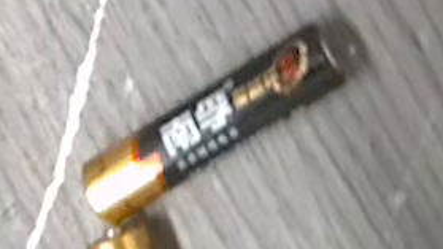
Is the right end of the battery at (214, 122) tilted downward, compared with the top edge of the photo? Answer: No.
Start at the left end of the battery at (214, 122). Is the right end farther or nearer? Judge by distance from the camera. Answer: Nearer.
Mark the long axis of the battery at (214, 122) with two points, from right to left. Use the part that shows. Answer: (339, 46) and (86, 200)
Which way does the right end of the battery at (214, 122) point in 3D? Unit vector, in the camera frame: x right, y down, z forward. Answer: (0.83, -0.47, -0.30)
